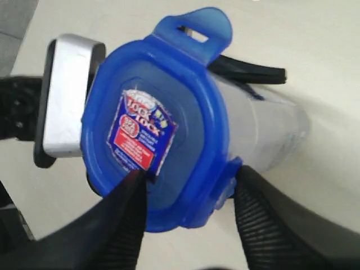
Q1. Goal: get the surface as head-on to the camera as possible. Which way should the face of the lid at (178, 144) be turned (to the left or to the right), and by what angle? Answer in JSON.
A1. {"turn": "right", "degrees": 30}

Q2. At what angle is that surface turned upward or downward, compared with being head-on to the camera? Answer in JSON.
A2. {"direction": "down", "degrees": 5}

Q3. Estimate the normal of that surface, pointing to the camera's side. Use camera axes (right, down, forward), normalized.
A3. (-0.49, 0.05, -0.87)

